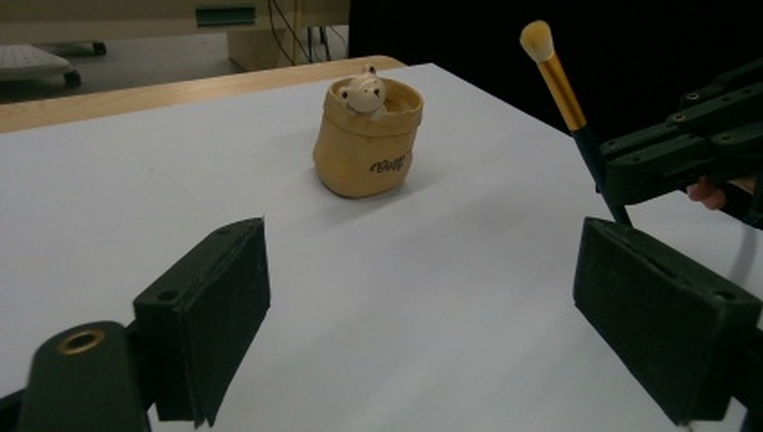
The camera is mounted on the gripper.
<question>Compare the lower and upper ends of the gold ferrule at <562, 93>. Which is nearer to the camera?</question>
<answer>the upper end</answer>
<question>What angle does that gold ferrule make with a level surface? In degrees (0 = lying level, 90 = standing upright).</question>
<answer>43 degrees</answer>
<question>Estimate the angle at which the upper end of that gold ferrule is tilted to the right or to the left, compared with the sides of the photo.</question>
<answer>27 degrees to the left</answer>
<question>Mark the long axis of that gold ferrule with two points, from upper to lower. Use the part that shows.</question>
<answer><544, 58> and <579, 129></answer>
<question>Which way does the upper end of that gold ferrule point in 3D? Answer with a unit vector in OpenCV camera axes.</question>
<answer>(-0.60, -0.67, -0.43)</answer>
